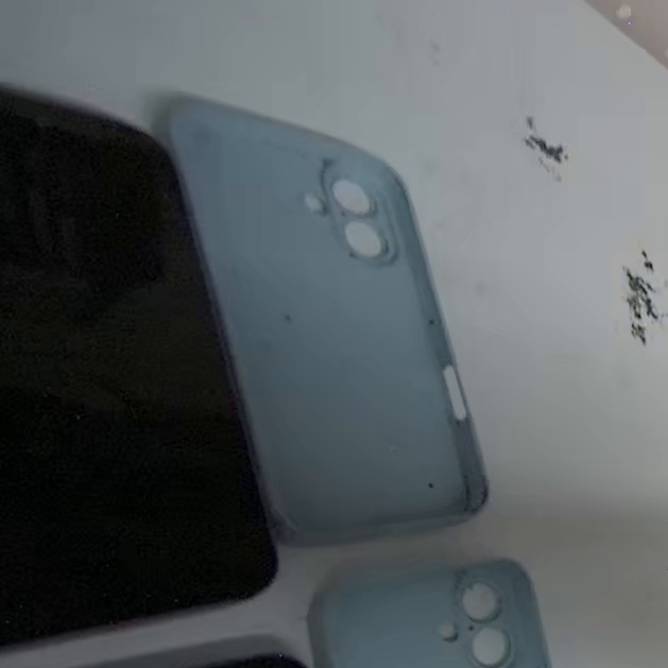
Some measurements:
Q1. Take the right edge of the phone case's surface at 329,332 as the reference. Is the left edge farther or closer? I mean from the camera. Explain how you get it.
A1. Normal (right, down, forward): [0.55, -0.38, -0.74]
Result: Closer.

